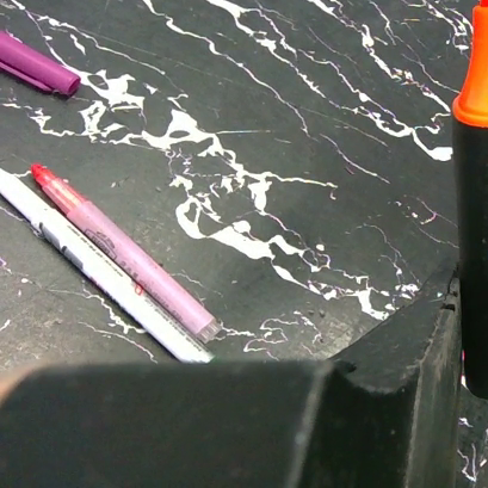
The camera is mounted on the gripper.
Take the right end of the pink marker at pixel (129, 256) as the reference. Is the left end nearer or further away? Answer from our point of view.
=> Further away.
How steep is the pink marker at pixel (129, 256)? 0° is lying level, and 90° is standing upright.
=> 1 degree.
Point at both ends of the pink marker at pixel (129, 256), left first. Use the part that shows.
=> (30, 166) and (215, 334)
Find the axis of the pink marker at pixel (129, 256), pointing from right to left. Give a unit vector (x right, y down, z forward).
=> [-0.69, -0.72, 0.11]
